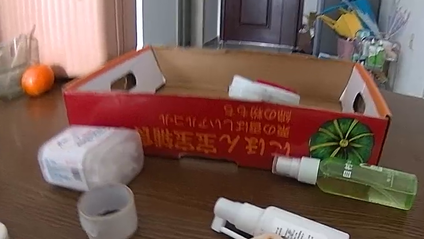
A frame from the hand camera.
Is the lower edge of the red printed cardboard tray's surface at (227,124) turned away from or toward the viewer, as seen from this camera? Away
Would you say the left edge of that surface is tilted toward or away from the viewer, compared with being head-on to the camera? Away
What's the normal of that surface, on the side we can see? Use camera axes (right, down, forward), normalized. [-0.25, 0.43, -0.86]
